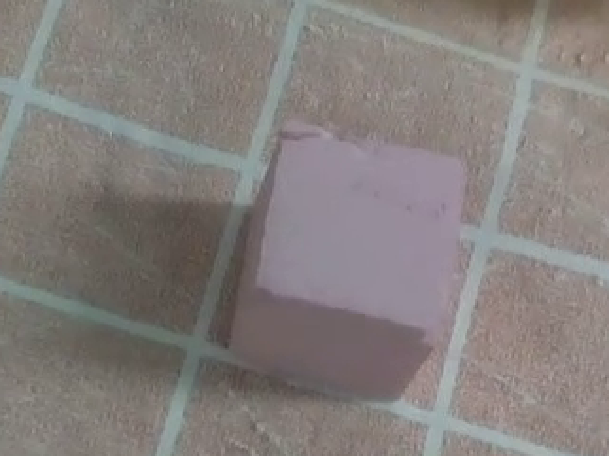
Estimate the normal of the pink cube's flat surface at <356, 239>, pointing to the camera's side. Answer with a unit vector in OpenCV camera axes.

x=0.20, y=-0.46, z=-0.87

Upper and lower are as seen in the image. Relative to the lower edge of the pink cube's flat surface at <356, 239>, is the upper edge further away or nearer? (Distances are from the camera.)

Further away.

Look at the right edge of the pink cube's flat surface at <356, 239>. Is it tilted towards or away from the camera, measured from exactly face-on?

Away.

